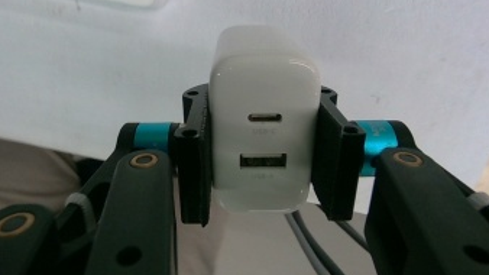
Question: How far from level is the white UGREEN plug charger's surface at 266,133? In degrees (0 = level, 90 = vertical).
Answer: 6°

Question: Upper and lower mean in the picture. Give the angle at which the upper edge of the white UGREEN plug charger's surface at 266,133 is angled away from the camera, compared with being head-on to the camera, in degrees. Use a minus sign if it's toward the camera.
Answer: -25

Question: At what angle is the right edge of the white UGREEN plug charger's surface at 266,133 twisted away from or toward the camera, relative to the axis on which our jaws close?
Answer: 0°

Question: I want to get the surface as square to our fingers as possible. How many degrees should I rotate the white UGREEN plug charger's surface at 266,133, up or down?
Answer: turn it 3° up

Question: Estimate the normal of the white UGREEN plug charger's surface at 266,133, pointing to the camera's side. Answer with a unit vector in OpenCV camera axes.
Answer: x=0.05, y=0.43, z=-0.90

